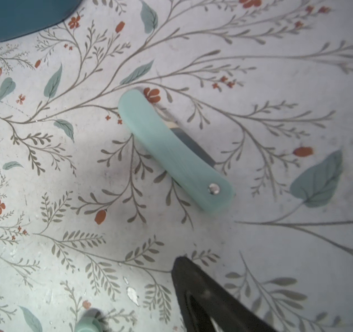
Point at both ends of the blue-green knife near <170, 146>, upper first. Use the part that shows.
<122, 95> and <227, 207>
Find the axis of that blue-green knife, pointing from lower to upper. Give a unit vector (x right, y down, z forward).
[-0.66, -0.75, 0.03]
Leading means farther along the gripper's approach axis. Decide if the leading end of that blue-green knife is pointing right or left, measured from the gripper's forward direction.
left
